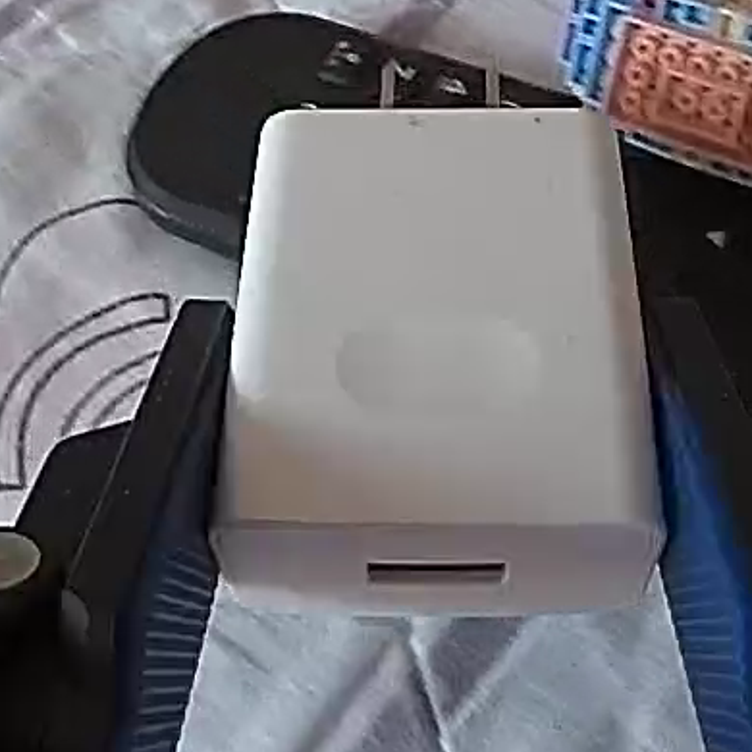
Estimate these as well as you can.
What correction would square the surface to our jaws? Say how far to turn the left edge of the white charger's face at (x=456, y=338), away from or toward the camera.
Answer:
Turn it toward the camera by 3°
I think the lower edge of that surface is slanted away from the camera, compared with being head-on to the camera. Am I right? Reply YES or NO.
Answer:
NO
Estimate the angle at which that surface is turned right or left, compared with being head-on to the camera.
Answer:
Left by 1°
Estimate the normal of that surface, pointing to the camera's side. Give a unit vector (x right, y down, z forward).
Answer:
[-0.07, -0.54, -0.84]
